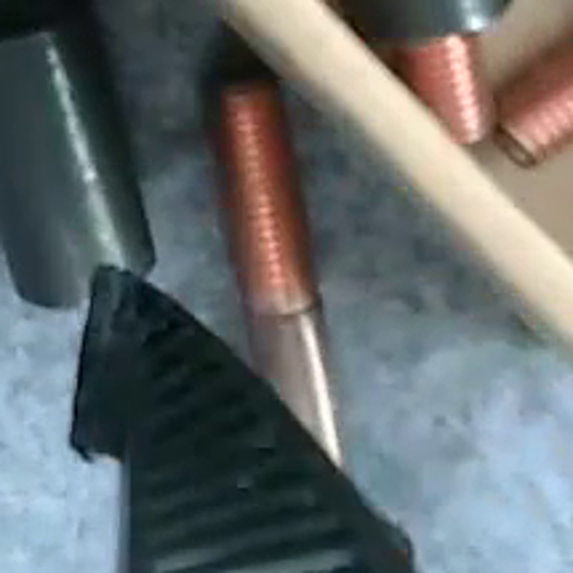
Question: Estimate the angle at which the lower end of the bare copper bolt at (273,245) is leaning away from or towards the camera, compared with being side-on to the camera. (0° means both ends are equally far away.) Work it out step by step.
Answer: Ends: lower (316,464); upper (232,40)
Axis, upper to lower (right, down, forward): (0.15, 0.91, 0.40)
Result: away from the camera by 22 degrees

